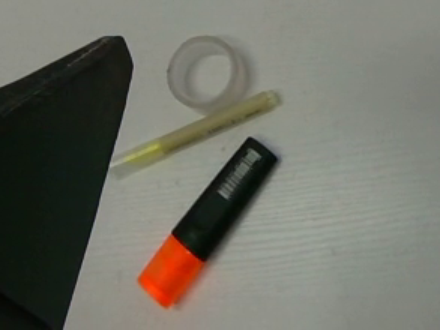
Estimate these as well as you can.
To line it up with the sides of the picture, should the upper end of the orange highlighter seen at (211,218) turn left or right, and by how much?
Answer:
turn it 38 deg left
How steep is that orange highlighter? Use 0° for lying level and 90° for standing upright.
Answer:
2 deg
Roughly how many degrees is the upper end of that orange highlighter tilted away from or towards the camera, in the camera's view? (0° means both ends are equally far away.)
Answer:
6 deg towards
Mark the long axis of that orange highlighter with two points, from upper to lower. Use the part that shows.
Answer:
(266,147) and (151,296)
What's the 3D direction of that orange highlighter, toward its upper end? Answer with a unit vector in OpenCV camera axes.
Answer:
[0.63, -0.77, -0.03]
